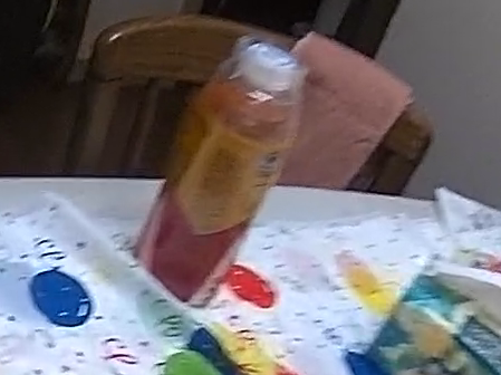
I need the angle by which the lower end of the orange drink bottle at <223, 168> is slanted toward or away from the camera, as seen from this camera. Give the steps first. Ends: lower <168, 293>; upper <274, 43>
Axis, upper to lower (right, down, forward): [-0.40, 0.84, 0.36]
Result: 22° away.
